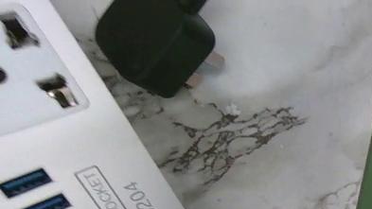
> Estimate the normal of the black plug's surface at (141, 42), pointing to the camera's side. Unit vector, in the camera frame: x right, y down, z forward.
[-0.51, -0.10, -0.85]
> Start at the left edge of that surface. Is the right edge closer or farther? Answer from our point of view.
Closer.
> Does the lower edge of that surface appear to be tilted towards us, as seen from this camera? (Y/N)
Y
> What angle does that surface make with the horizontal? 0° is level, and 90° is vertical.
42 degrees.
